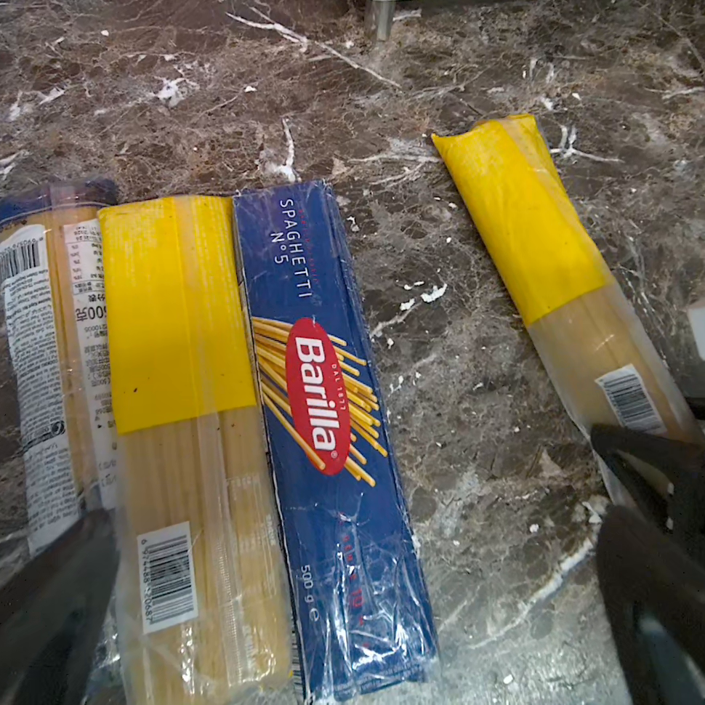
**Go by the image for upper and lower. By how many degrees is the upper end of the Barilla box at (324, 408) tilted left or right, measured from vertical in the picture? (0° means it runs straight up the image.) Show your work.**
Ends: upper (284, 184); lower (376, 695)
Result: 10° left.

